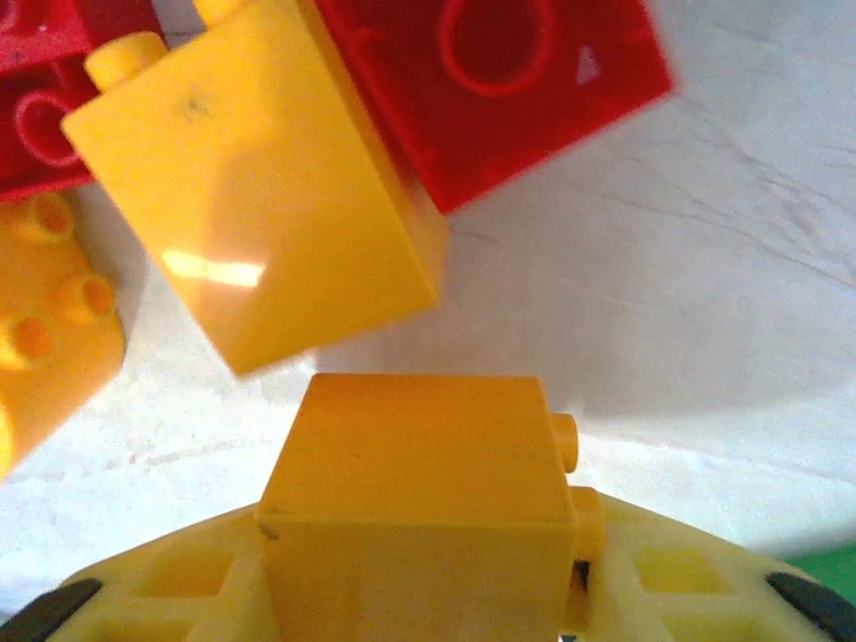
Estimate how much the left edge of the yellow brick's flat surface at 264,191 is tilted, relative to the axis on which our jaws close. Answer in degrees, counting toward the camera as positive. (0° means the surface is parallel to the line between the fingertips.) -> -4
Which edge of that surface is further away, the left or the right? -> the left edge
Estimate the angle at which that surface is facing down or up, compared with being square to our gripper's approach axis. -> 0 degrees
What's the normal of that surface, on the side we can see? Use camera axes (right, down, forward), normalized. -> [-0.07, 0.44, -0.89]
